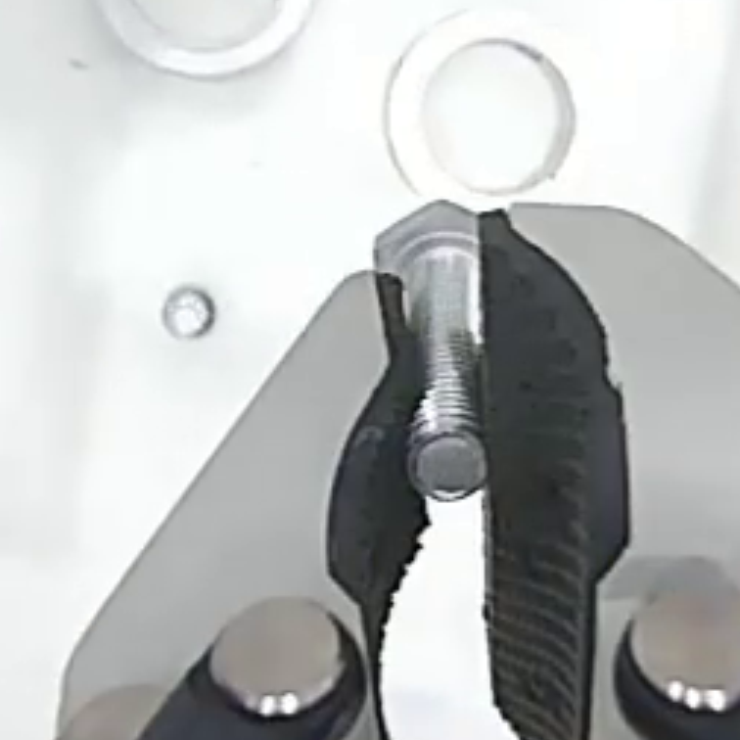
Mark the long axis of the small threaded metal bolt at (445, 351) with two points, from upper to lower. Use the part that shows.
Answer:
(436, 203) and (454, 500)
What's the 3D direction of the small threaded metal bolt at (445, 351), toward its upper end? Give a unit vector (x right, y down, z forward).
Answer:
(-0.05, -0.96, 0.26)
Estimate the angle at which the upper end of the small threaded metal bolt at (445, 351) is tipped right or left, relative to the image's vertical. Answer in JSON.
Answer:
{"direction": "left", "degrees": 4}
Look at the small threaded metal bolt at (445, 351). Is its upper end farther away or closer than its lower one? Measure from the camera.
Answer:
farther away
